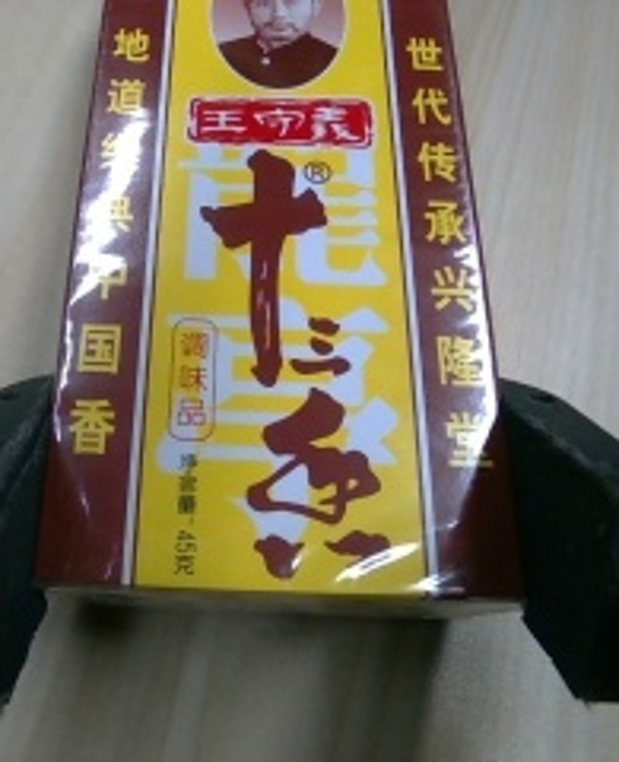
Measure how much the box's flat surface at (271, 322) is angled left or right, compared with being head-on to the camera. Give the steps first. Normal (right, down, forward): (0.14, -0.37, -0.92)
Result: 6 deg right.
